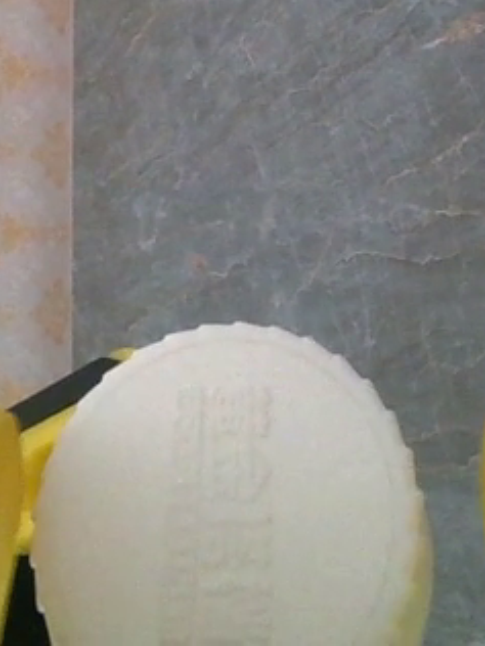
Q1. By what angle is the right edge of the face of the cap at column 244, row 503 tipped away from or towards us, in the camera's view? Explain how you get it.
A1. Normal (right, down, forward): [-0.12, -0.34, -0.94]
Result: 7° towards

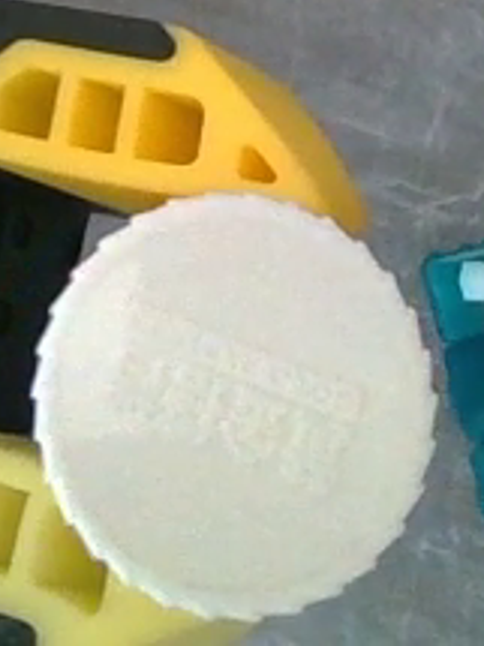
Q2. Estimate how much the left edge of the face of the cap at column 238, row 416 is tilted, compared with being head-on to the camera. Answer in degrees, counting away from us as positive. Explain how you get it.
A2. Normal (right, down, forward): [0.05, 0.02, -1.00]
Result: -2

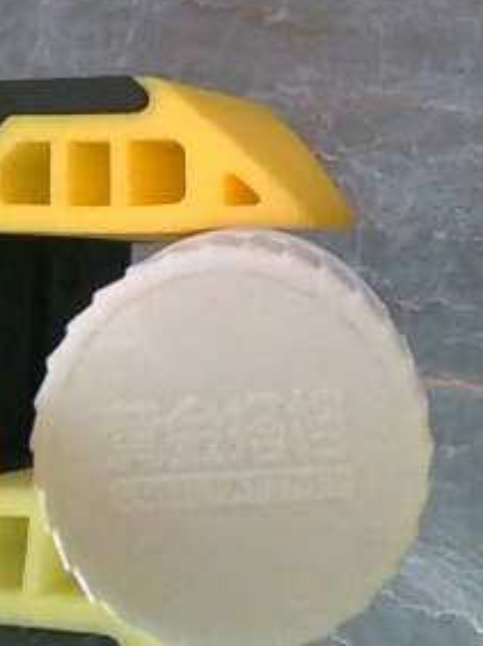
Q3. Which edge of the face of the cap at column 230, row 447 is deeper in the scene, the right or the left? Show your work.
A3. Normal (right, down, forward): [-0.14, 0.18, -0.97]
Result: left

